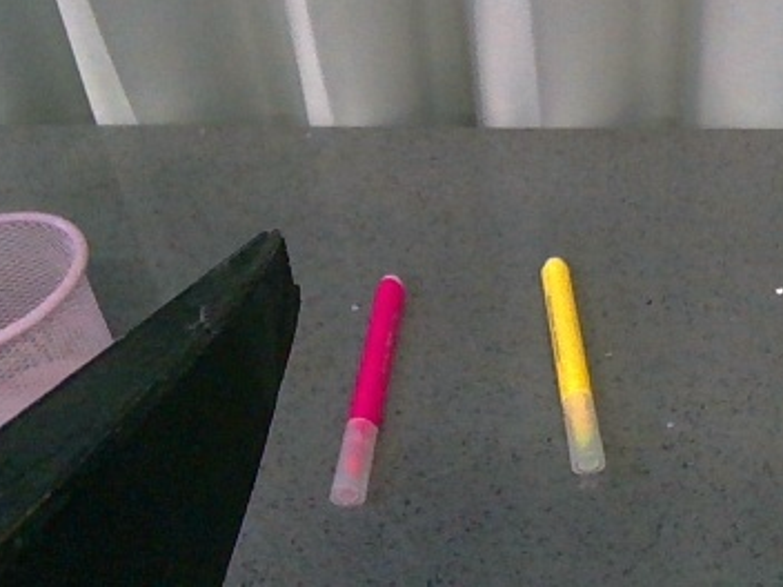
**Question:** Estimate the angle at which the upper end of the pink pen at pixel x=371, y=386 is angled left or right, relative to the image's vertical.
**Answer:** 12 degrees right.

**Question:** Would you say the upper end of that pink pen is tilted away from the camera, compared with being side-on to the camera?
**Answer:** Yes.

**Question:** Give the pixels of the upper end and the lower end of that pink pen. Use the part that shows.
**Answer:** x=394, y=276 and x=346, y=505

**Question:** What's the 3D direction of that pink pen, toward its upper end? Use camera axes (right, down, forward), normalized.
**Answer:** x=0.14, y=-0.71, z=0.69

